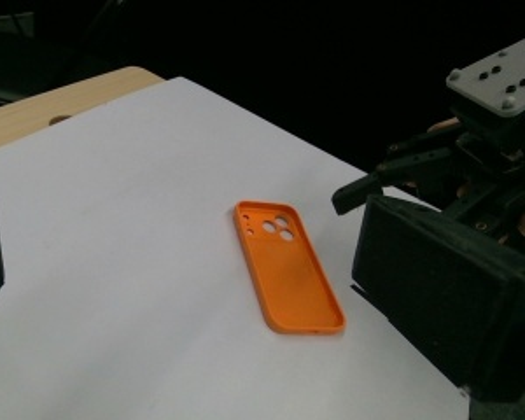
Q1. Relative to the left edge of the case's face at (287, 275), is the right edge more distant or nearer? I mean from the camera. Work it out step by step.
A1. Normal (right, down, forward): x=0.38, y=-0.70, z=-0.60
Result: More distant.

